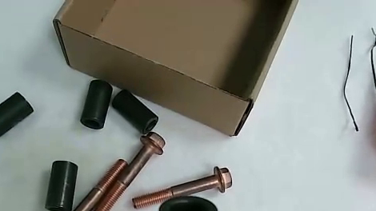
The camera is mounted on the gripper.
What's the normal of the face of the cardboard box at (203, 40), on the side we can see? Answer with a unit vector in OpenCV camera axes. [0.08, -0.52, -0.85]
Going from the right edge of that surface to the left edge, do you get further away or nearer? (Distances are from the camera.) Nearer
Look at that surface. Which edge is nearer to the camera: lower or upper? Lower
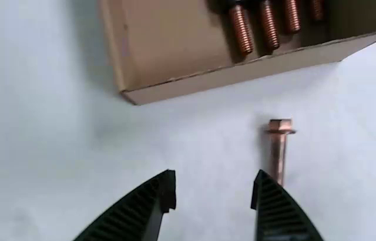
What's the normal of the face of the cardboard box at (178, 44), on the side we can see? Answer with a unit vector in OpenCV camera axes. [0.00, -0.10, -0.99]
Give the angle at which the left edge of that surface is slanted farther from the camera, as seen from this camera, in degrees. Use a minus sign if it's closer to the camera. 2
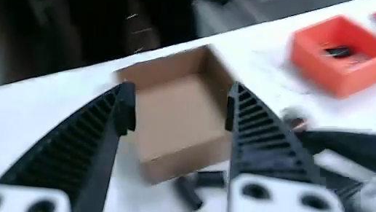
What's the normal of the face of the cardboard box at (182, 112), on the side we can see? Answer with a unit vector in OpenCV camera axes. [-0.05, -0.64, -0.77]
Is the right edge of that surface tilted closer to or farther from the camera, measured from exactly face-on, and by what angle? Closer by 4 deg
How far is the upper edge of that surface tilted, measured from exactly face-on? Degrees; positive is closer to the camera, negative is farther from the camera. -39
